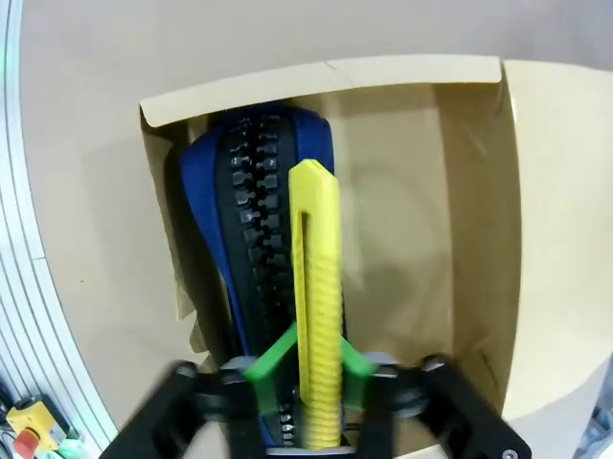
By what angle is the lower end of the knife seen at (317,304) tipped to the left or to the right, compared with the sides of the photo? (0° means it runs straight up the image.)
To the right by 2°.

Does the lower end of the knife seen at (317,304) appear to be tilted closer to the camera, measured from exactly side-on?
No.

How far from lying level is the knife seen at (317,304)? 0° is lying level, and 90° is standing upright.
4°.

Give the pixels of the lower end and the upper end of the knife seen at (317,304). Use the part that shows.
(320,449) and (312,159)

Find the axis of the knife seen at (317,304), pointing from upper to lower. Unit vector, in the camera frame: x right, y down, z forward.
(0.03, 0.99, 0.13)

